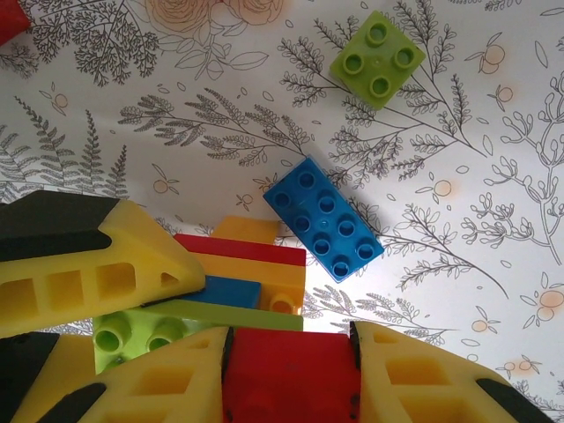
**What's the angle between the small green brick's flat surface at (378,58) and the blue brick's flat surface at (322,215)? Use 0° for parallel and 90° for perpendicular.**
3 deg

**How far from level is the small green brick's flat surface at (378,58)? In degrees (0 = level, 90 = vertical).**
3 deg

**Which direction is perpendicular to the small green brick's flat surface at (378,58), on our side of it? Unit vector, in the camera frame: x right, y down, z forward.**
(-0.14, 0.23, -0.96)

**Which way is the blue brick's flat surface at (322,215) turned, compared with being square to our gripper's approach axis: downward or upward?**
up

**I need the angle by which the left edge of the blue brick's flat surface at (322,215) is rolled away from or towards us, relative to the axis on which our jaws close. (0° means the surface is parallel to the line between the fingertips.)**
away by 5 deg

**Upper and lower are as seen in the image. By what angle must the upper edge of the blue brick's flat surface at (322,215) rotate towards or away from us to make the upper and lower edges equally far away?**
turn it away from us by 14 deg

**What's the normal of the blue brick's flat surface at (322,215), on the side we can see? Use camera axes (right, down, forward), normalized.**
(-0.08, 0.24, -0.97)

